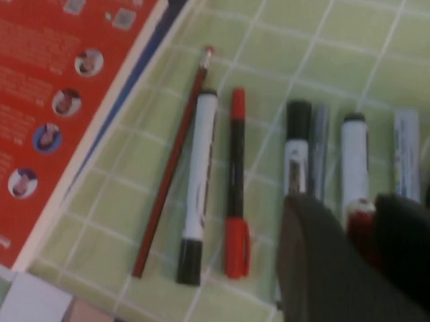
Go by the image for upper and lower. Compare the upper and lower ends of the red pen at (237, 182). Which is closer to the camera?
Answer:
lower
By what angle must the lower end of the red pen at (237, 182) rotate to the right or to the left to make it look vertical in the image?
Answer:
0 degrees
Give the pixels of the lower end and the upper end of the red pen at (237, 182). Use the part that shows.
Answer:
(236, 278) and (237, 89)
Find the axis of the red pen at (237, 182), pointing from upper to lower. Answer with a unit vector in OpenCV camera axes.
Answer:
(-0.02, 0.95, -0.30)
